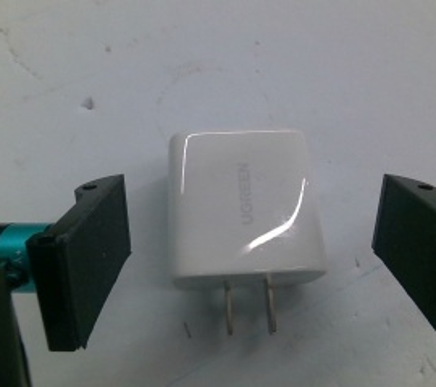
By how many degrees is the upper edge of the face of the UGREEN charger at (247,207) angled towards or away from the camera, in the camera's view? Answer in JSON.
{"direction": "away", "degrees": 23}
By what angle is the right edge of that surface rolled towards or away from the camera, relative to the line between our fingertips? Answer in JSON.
{"direction": "away", "degrees": 2}
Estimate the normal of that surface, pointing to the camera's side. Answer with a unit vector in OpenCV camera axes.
x=0.03, y=-0.42, z=-0.91
